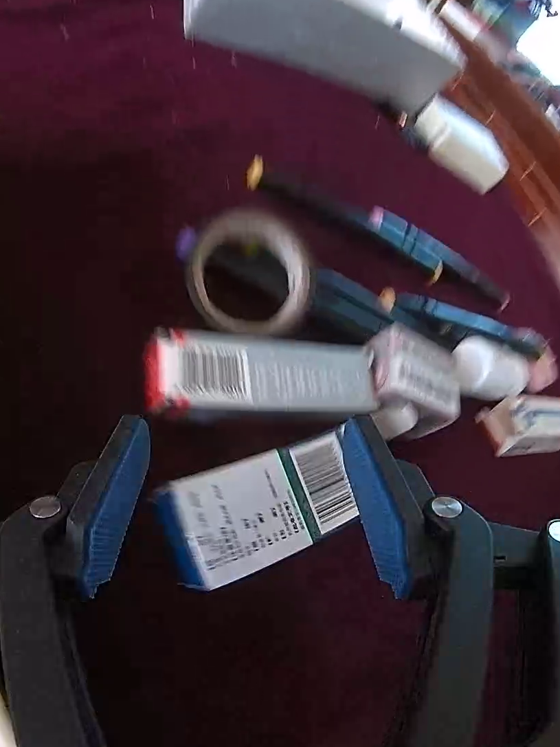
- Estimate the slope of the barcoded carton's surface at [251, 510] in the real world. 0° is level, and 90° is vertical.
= 3 deg
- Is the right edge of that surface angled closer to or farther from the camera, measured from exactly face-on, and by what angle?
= 27 deg farther from the camera
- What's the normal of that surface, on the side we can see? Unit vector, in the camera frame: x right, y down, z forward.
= [0.51, -0.32, -0.80]
